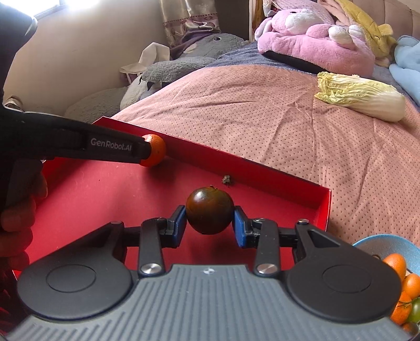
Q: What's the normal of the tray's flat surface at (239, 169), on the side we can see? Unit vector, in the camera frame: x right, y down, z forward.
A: (-0.47, 0.56, -0.68)
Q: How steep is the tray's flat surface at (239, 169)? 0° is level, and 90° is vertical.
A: 80 deg.
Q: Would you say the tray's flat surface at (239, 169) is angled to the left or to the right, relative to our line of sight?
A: Left.
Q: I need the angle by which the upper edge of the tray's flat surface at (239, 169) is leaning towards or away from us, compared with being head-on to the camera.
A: Towards by 37 deg.
